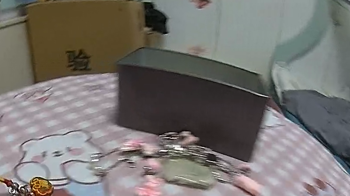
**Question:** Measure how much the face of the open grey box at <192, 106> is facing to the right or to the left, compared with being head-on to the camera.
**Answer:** To the left by 7 degrees

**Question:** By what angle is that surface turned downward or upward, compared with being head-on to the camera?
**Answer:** Downward by 21 degrees

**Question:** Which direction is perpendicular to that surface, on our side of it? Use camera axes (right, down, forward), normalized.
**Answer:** x=-0.17, y=0.33, z=-0.93

